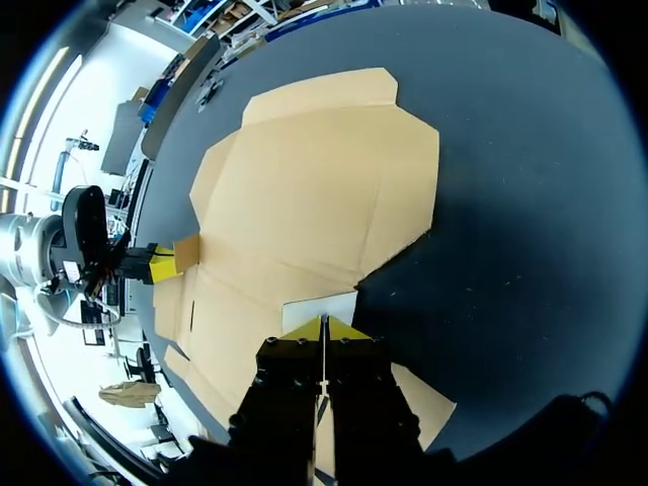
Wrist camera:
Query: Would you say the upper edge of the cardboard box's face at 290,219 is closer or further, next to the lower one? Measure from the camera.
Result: further
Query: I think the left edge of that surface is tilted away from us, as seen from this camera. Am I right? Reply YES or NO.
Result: YES
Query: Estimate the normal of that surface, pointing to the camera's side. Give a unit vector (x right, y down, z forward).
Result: (-0.49, -0.15, -0.86)
